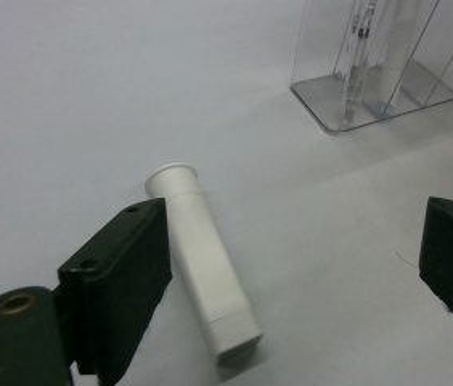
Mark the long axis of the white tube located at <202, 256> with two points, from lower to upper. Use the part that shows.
<240, 353> and <166, 165>

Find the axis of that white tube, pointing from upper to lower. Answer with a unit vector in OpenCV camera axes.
[0.36, 0.77, -0.53]

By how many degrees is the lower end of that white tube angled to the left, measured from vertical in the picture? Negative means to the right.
-21

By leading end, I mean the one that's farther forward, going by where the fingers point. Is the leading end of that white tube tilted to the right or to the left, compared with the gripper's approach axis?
To the left.

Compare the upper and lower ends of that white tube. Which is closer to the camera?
The lower end.

